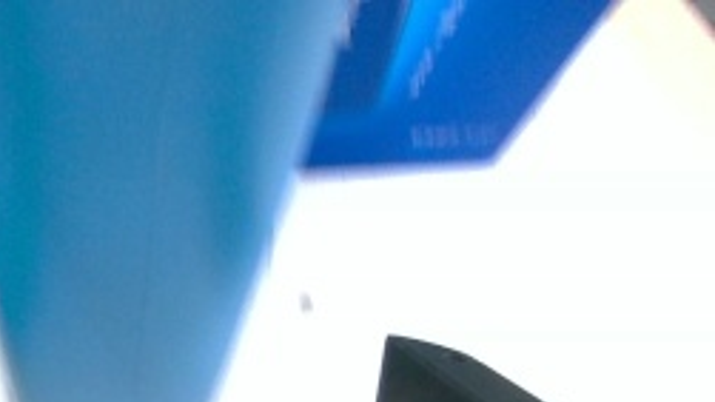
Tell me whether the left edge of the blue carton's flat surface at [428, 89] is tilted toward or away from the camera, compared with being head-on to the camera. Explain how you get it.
Normal (right, down, forward): (0.24, 0.78, -0.58)
Result: toward
